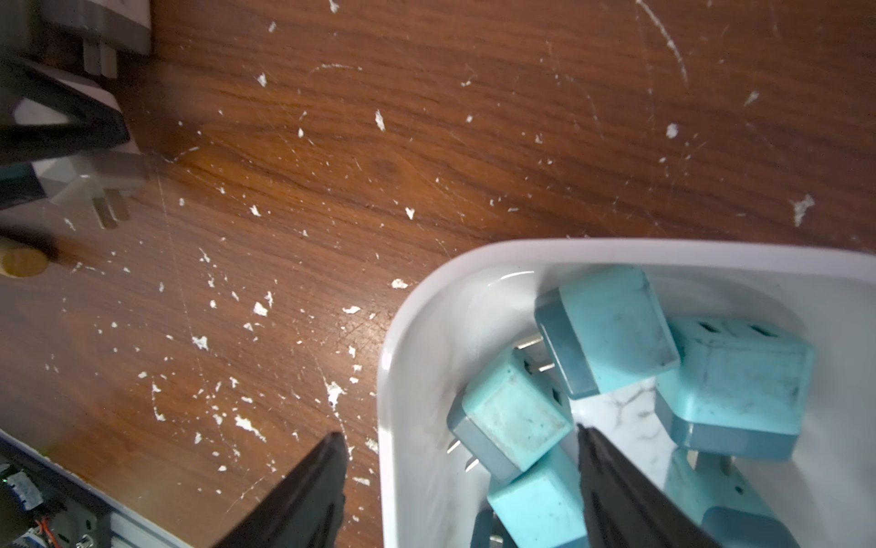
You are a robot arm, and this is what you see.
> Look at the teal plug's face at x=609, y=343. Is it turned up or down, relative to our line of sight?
down
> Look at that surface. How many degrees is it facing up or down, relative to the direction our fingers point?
up by 16 degrees
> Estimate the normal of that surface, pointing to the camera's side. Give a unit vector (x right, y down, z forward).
[-0.25, 0.17, -0.95]
